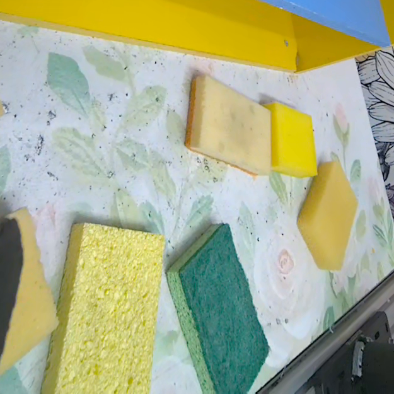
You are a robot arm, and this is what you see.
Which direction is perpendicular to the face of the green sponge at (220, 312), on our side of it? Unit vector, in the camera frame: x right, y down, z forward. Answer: [0.71, -0.06, -0.70]
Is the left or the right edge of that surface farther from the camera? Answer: right
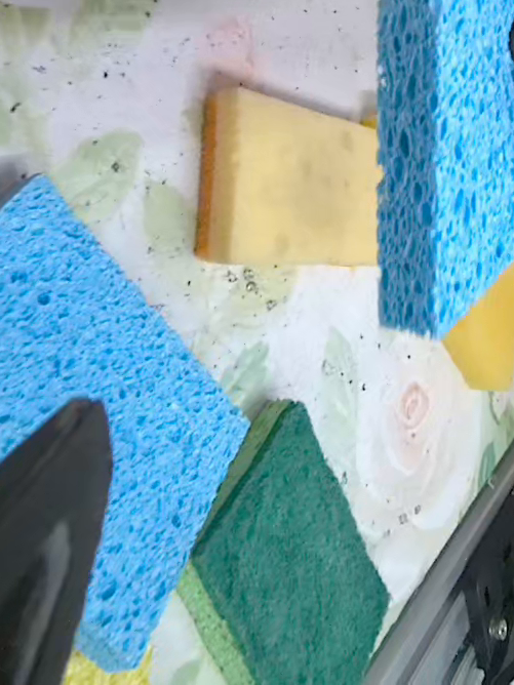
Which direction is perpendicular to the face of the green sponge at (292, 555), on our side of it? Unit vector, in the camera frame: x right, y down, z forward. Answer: [0.73, 0.03, -0.69]
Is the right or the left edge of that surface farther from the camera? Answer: right
